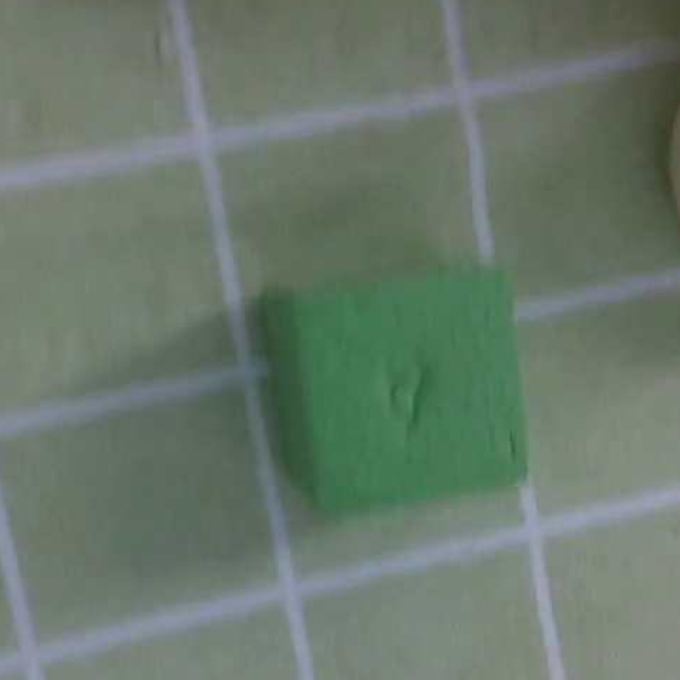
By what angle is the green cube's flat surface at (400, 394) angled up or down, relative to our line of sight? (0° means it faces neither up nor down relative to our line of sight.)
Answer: 6 degrees down
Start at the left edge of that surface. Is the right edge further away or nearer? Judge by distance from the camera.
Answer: further away
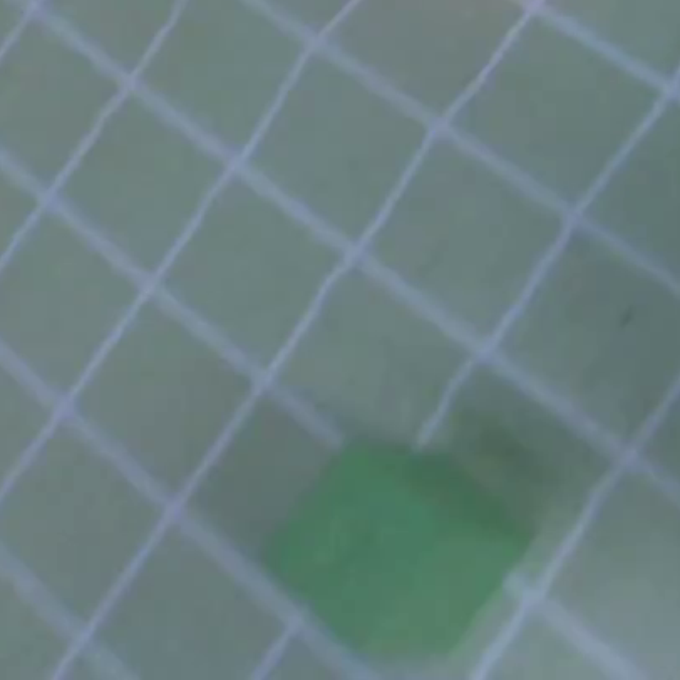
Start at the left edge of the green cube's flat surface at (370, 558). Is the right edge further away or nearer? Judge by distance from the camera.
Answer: nearer
